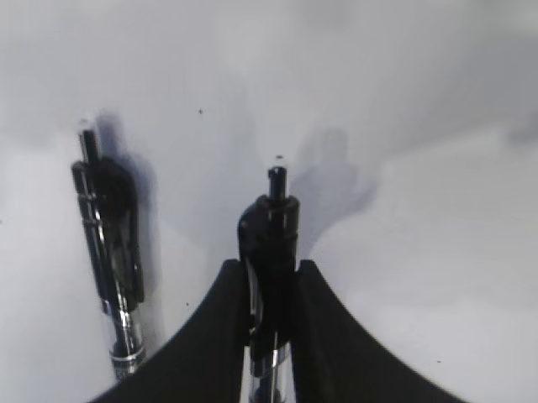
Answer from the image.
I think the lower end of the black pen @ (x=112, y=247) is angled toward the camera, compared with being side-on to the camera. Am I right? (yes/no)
No.
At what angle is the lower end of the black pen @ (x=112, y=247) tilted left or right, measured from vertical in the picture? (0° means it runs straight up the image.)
Right by 8°.
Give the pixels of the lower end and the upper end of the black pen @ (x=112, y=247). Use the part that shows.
(x=131, y=376) and (x=94, y=124)
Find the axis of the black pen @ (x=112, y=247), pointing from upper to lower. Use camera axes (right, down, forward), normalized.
[-0.03, 0.89, 0.45]
